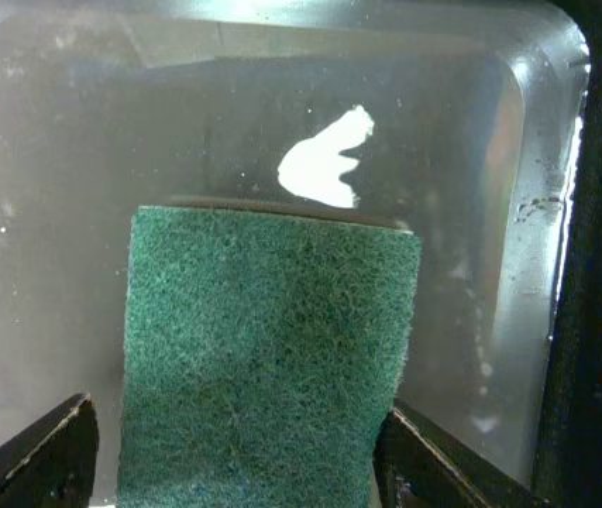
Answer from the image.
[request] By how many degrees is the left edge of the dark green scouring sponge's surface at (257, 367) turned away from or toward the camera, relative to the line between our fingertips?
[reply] away by 4°
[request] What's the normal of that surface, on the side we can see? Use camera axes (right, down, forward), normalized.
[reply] (0.07, 0.06, -1.00)
